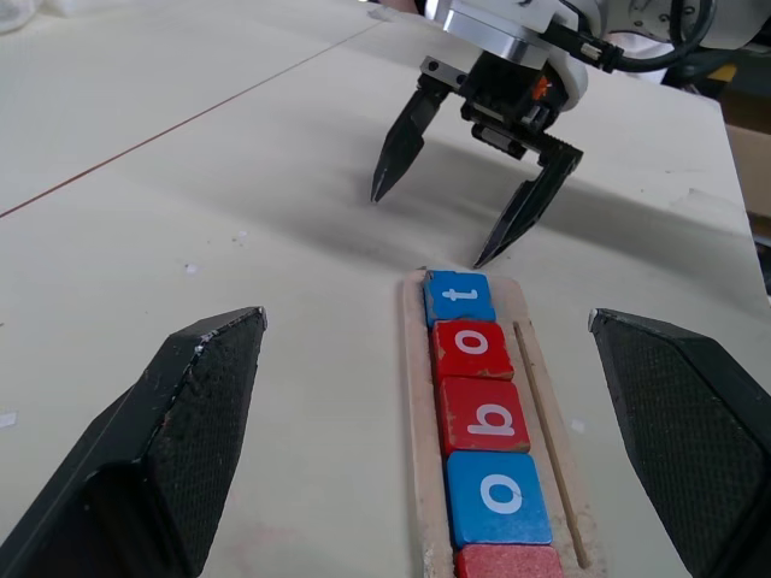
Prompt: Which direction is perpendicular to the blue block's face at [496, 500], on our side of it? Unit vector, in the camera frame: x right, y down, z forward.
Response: [0.07, -0.74, -0.67]

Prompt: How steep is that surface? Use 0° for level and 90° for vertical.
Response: 6°.

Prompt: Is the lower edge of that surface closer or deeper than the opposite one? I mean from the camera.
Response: Closer.

